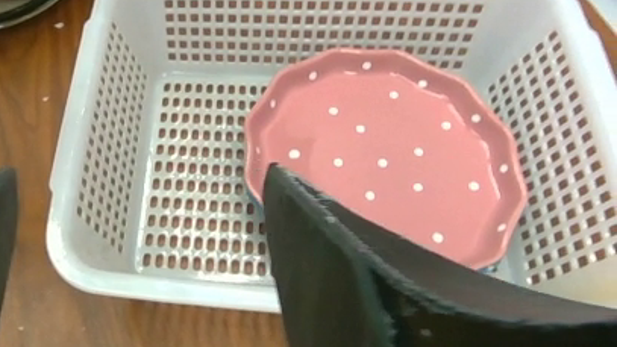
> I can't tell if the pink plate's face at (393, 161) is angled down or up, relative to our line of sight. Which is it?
up
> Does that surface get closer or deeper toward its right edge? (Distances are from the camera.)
deeper
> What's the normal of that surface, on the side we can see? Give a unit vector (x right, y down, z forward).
(0.16, -0.44, -0.89)
